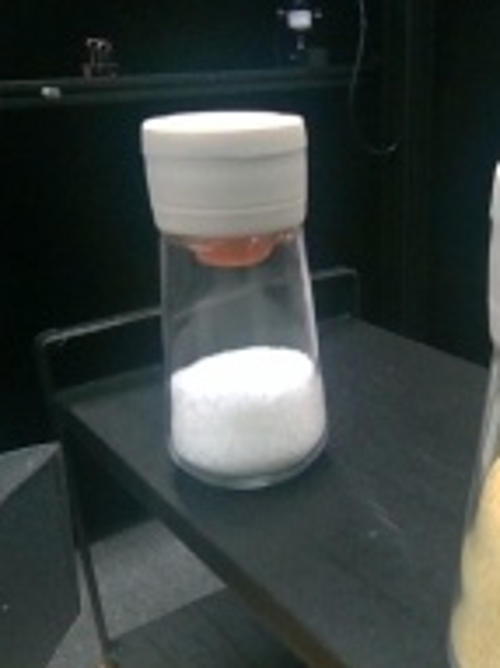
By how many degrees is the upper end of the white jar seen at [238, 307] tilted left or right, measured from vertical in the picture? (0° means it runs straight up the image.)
Left by 5 degrees
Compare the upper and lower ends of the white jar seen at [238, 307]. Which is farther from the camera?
Lower
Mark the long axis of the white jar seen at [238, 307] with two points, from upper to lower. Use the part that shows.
[222, 112] and [254, 488]
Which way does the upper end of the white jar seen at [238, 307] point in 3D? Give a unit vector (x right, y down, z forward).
(-0.07, -0.96, -0.29)
